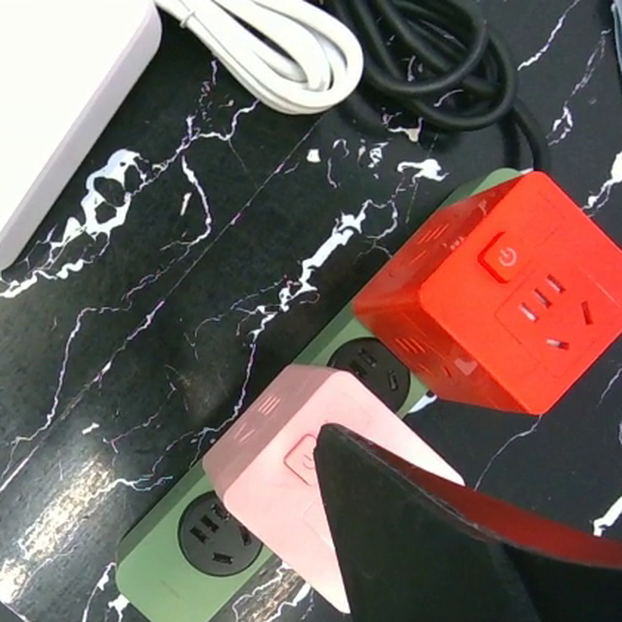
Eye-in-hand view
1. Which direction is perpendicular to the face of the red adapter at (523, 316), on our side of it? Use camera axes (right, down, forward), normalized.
x=0.28, y=-0.05, z=-0.96
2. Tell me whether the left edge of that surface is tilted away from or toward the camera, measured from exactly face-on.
Toward
